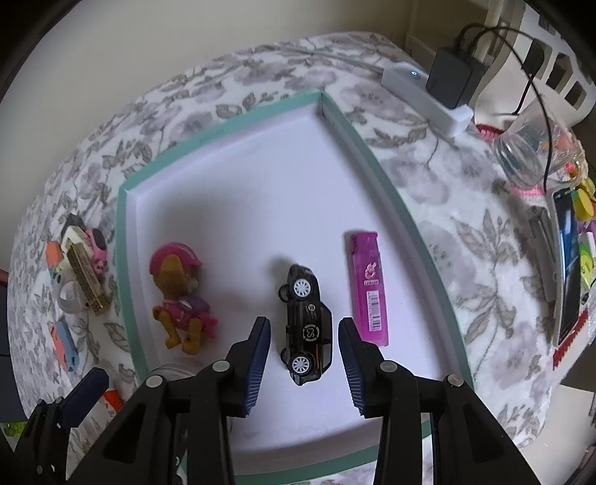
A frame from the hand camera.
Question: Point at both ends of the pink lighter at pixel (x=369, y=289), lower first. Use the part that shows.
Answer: (x=371, y=347) and (x=364, y=231)

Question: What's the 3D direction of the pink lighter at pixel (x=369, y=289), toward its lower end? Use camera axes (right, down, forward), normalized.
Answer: (0.02, 0.95, -0.32)

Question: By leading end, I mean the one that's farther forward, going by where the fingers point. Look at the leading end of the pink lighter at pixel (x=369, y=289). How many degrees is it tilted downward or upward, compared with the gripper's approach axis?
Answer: 62 degrees up

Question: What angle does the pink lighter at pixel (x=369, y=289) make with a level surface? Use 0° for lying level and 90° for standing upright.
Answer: 0 degrees

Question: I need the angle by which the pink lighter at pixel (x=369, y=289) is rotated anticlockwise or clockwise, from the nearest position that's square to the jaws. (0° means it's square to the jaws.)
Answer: 2 degrees anticlockwise

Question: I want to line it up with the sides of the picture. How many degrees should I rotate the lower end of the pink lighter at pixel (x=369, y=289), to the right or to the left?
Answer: turn it 4 degrees left

